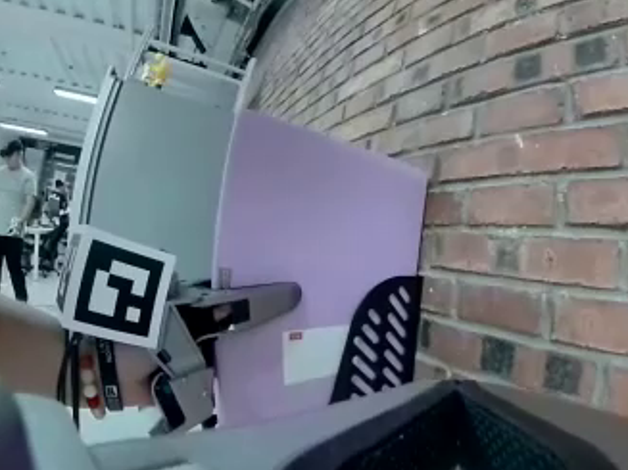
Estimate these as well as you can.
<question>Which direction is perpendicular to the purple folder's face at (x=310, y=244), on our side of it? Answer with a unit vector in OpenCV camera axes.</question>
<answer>(0.41, 0.07, -0.91)</answer>
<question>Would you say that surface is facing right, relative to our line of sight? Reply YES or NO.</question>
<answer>YES</answer>
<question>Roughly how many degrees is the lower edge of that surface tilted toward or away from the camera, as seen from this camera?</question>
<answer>Away from the camera by 6°.</answer>
